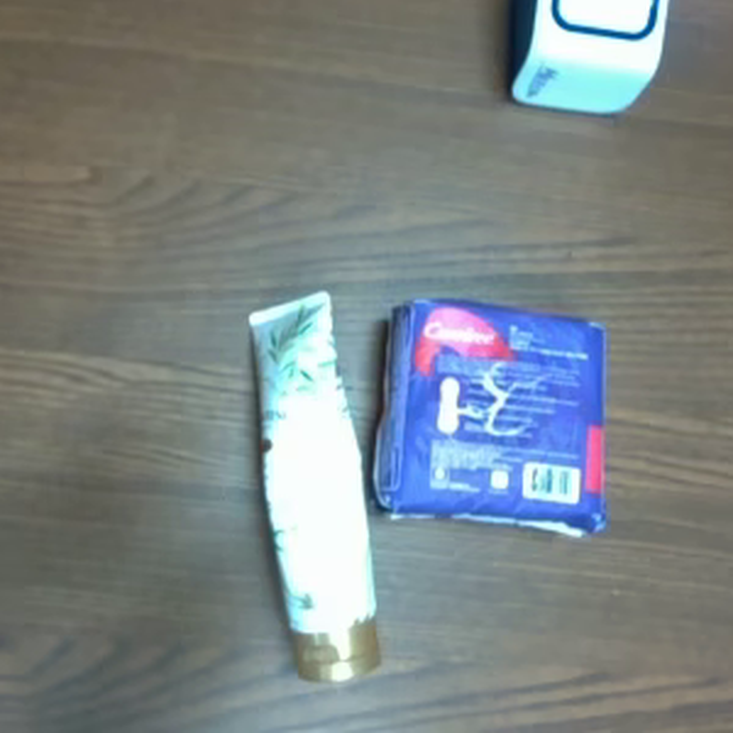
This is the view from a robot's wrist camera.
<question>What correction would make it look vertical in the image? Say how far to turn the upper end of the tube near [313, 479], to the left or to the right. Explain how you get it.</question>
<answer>Ends: upper [289, 296]; lower [340, 681]
Result: Turn it 8° right.</answer>
